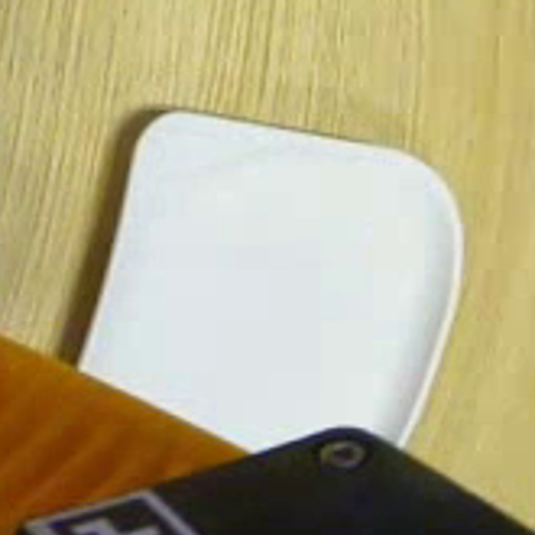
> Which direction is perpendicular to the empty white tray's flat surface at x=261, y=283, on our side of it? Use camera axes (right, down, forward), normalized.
x=0.60, y=0.06, z=-0.80
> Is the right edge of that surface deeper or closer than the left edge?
deeper
